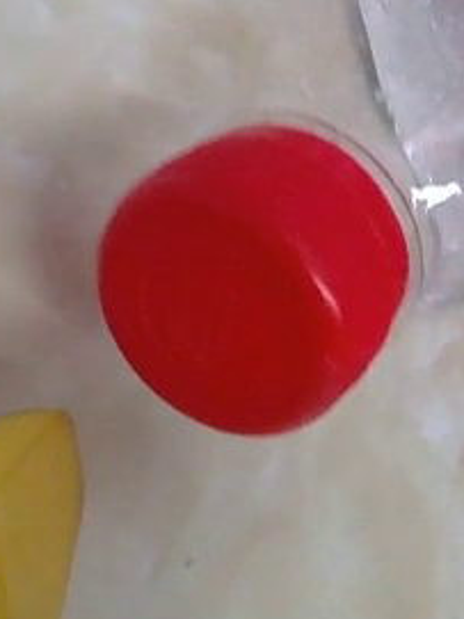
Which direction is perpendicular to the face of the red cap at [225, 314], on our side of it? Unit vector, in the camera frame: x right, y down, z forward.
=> x=-0.44, y=0.46, z=-0.77
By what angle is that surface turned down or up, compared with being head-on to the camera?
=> Down by 31°.
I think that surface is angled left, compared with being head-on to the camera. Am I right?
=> Yes.
